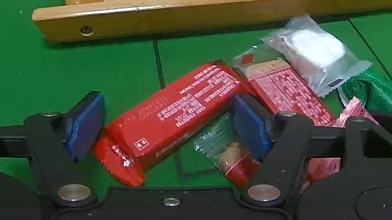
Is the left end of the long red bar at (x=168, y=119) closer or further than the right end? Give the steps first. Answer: Ends: left (x=103, y=166); right (x=231, y=68)
Axis, right to left (right, down, forward): [-0.71, 0.58, -0.40]
Result: closer
